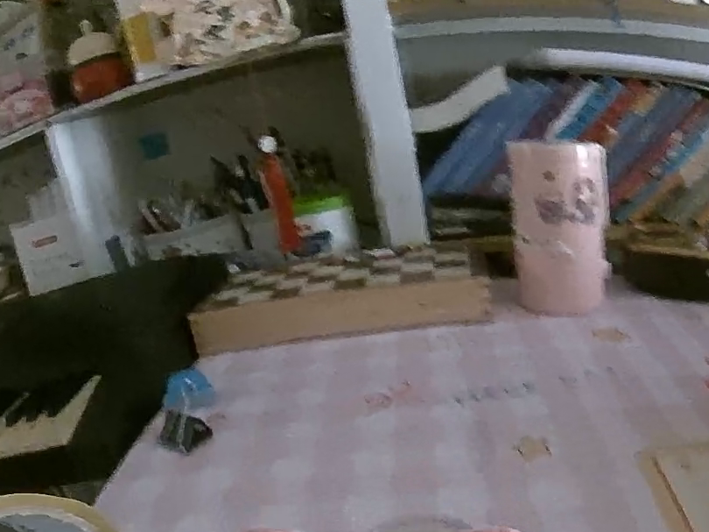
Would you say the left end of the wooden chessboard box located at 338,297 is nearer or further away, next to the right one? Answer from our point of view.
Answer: further away
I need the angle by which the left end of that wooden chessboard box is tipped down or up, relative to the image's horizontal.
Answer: 7 degrees down
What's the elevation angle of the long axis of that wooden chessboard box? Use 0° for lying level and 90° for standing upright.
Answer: 0 degrees
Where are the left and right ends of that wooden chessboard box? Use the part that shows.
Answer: 189,322 and 489,283
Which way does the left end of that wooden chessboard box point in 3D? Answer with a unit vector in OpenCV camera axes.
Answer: (-0.98, 0.13, 0.17)
